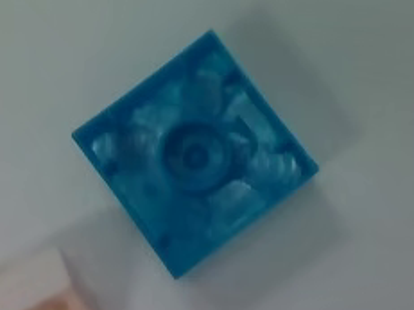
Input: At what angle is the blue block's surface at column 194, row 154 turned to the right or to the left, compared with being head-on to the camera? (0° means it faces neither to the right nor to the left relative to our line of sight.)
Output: 2 degrees to the left
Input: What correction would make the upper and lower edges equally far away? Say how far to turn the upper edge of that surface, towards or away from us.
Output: Turn it 6 degrees towards us
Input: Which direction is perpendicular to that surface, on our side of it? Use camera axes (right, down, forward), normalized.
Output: [-0.02, -0.11, -0.99]
